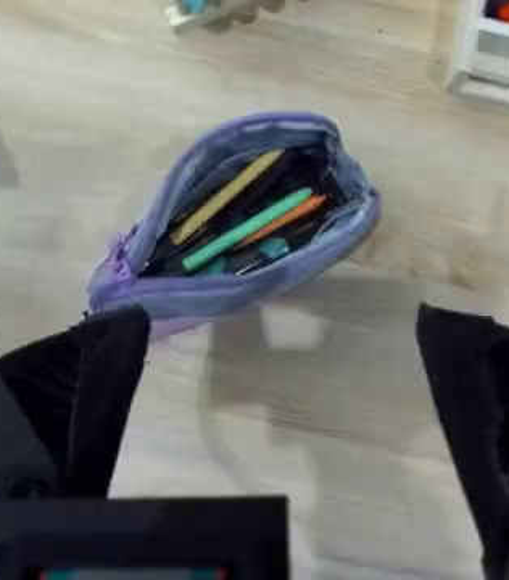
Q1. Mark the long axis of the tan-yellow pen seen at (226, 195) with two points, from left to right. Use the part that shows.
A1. (172, 241) and (280, 148)

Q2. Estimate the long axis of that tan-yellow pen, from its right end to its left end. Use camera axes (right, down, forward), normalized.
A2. x=-0.73, y=0.67, z=-0.15

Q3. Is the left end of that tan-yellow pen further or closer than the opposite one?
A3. closer

